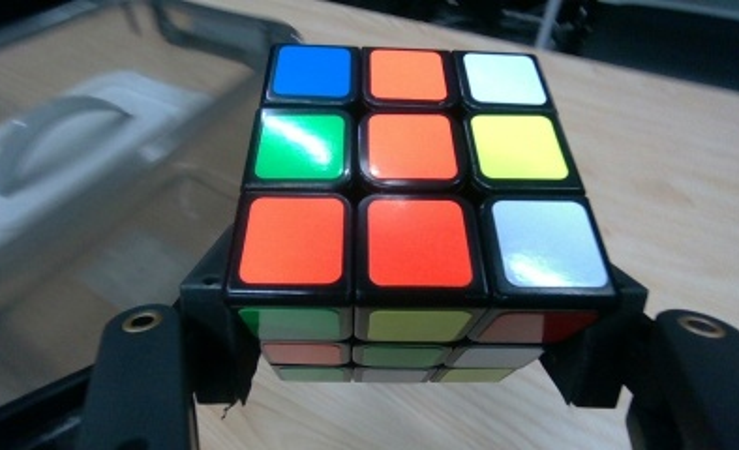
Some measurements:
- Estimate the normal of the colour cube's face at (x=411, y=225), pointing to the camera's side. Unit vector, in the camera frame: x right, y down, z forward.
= (0.06, -0.48, -0.87)
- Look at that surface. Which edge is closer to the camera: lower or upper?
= lower
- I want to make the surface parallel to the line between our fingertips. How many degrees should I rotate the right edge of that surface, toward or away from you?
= 0°
